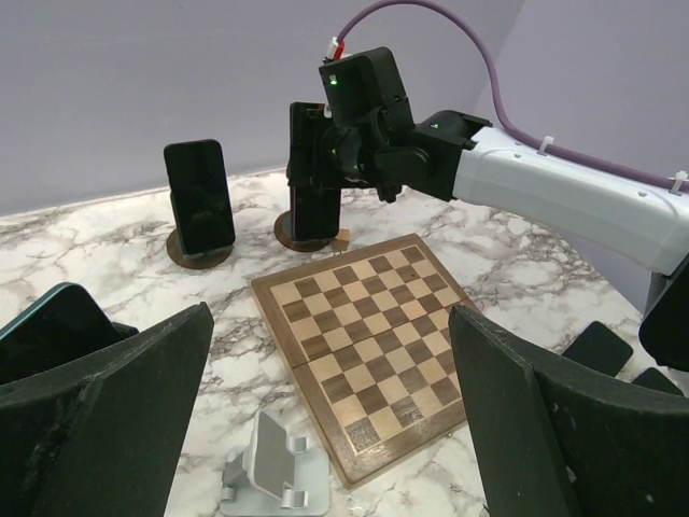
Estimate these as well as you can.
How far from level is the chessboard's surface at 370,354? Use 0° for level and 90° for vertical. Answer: 0°
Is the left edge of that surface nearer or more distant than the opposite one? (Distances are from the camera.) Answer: Nearer
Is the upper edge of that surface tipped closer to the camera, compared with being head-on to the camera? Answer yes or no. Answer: No
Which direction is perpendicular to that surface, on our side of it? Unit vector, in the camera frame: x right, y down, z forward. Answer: [0.18, -0.65, -0.74]
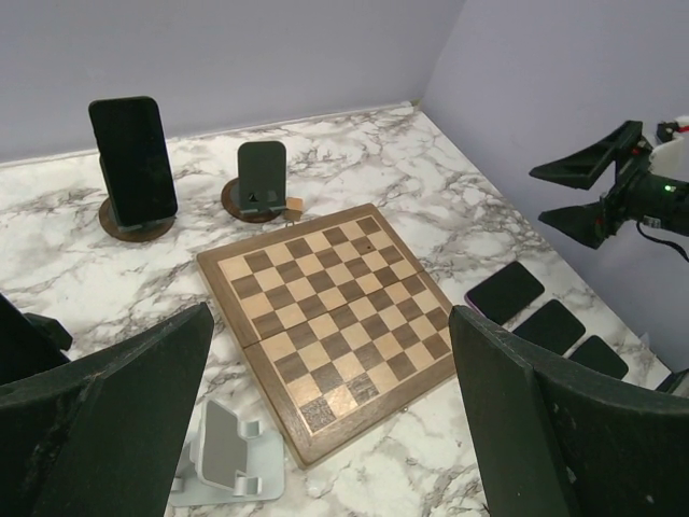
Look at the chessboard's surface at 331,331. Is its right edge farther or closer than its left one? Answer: Farther
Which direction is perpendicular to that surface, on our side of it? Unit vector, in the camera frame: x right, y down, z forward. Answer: [0.27, -0.59, -0.76]
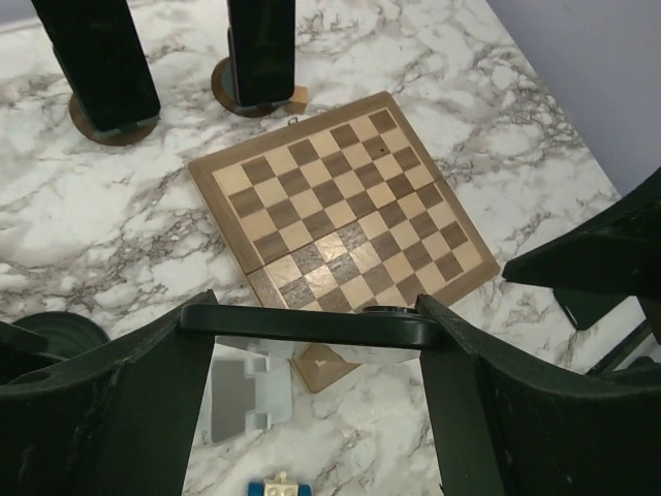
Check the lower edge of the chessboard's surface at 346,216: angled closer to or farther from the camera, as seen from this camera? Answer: Closer to the camera
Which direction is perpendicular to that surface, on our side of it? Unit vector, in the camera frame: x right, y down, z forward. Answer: [0.26, -0.29, -0.92]
